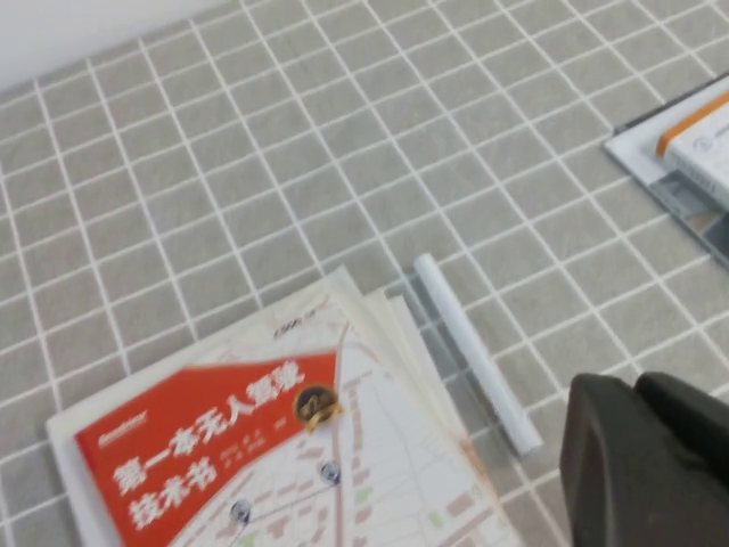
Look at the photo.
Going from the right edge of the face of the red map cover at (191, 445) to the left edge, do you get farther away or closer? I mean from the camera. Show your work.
Normal (right, down, forward): (-0.12, -0.48, -0.87)
Result: Farther away.
